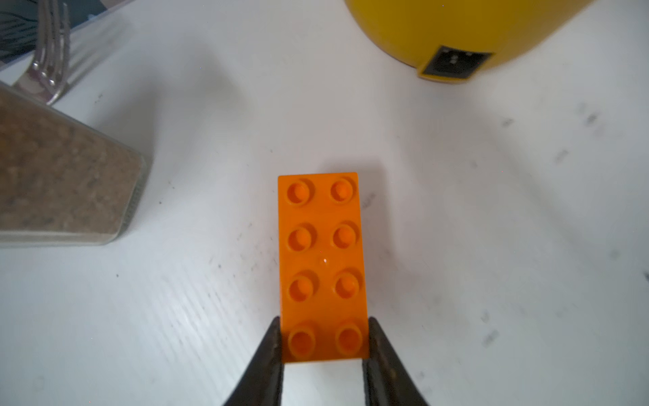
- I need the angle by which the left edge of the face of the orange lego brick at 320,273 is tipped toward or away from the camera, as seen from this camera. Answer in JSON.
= {"direction": "toward", "degrees": 3}
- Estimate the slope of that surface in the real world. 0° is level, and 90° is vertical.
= 2 degrees.
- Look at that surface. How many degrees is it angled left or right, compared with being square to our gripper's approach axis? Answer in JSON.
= {"direction": "right", "degrees": 5}
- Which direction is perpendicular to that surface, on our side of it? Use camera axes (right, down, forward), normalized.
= x=0.07, y=-0.18, z=-0.98
